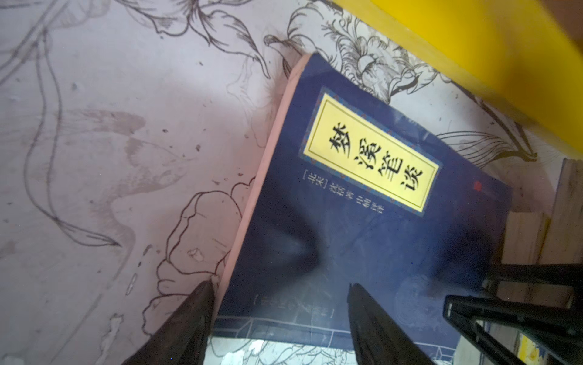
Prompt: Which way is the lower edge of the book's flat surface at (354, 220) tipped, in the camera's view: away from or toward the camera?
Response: Away from the camera.

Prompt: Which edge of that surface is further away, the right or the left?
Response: The right edge.

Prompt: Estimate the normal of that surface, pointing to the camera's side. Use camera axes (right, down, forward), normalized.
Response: (0.37, 0.11, -0.92)

